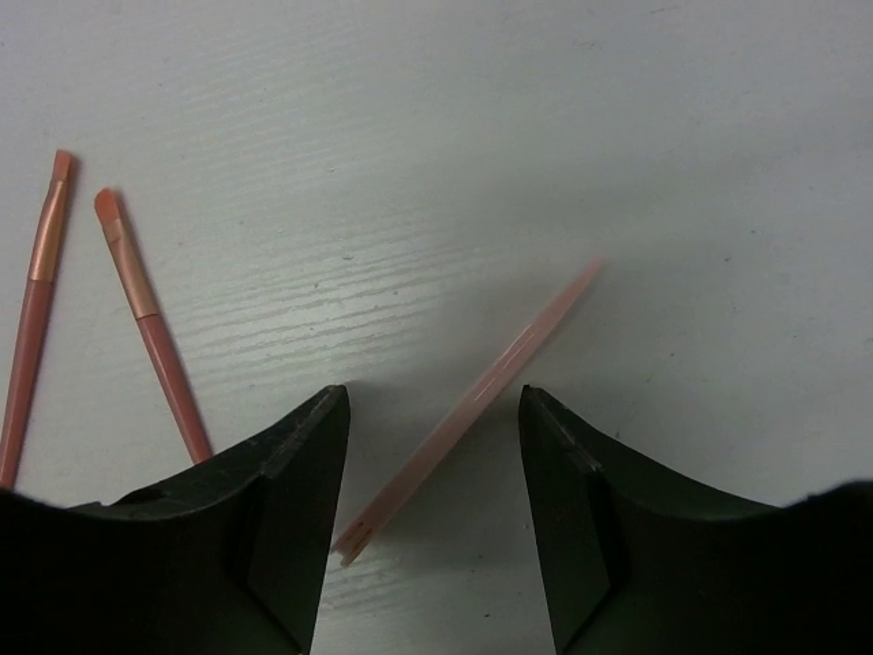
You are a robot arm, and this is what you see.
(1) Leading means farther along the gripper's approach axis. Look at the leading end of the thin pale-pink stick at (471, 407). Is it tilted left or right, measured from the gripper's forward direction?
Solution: Right
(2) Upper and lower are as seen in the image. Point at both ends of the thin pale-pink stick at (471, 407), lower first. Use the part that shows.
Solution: (337, 559) and (599, 261)
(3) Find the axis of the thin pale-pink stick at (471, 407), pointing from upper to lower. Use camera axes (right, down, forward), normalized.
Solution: x=-0.66, y=0.75, z=0.02
